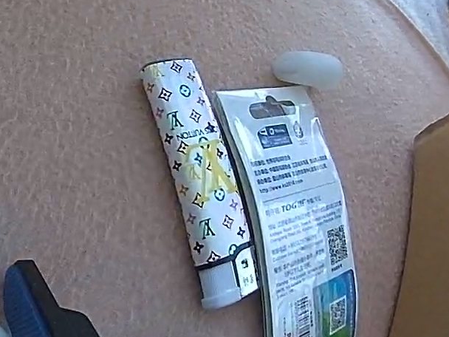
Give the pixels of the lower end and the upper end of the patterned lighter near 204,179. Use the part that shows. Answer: 229,304 and 163,57
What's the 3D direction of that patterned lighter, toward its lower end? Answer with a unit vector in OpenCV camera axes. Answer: x=0.30, y=0.94, z=-0.14
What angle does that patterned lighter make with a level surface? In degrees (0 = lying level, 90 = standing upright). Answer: 1°.
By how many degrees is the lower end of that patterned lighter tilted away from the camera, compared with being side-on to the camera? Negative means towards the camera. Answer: -8
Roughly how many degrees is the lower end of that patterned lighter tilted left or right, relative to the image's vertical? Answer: Right by 15°.
